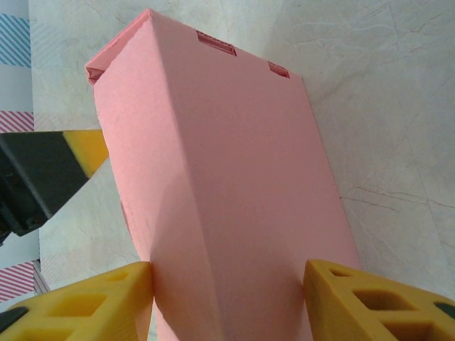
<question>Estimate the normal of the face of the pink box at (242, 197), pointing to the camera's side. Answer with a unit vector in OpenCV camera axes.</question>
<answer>x=0.71, y=-0.27, z=-0.65</answer>
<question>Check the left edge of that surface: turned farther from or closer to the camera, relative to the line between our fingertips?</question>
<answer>Closer</answer>
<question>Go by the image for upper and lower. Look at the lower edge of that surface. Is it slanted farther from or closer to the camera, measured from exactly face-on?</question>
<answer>Closer</answer>
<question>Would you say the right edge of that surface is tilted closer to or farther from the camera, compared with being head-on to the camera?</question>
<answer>Farther</answer>
